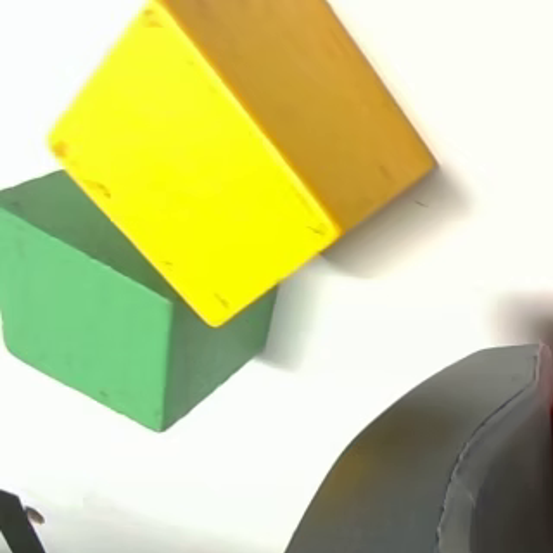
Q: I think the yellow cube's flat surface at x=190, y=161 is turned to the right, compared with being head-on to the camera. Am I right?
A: no
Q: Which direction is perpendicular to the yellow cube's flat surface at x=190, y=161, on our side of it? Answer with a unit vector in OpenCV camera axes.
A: x=-0.55, y=0.39, z=-0.74
